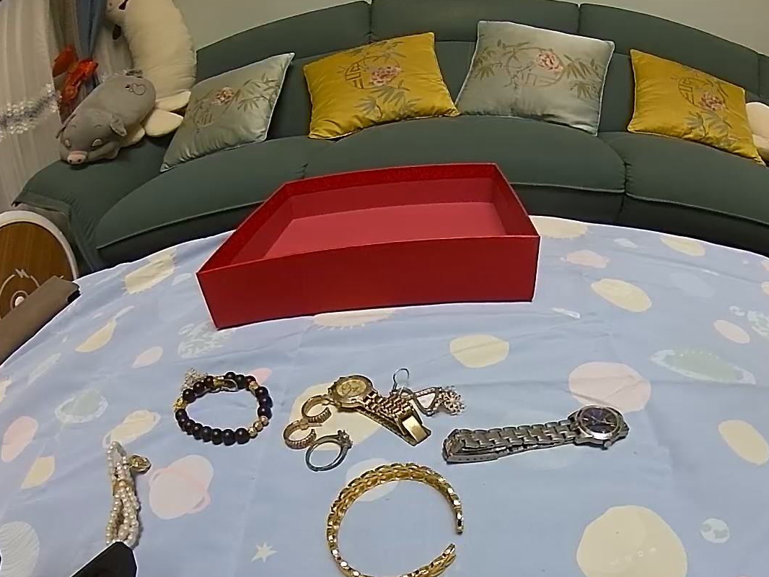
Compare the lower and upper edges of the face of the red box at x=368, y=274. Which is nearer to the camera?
upper

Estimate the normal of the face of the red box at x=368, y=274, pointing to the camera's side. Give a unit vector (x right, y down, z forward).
(-0.08, 0.47, -0.88)

